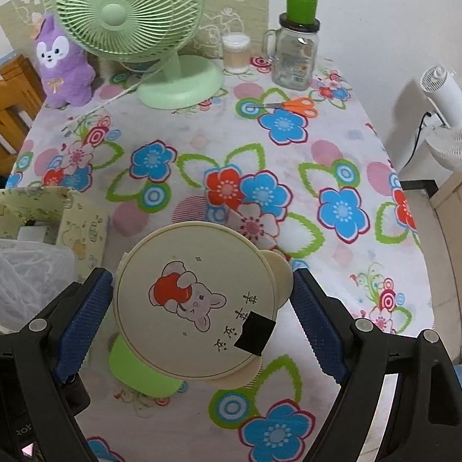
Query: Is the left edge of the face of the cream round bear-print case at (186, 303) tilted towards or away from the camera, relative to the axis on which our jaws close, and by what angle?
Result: away by 3 degrees
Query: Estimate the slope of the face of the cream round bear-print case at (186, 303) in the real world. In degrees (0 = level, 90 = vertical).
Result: 11 degrees
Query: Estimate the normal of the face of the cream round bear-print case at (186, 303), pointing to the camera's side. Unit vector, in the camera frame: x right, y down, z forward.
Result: x=0.07, y=-0.21, z=-0.97
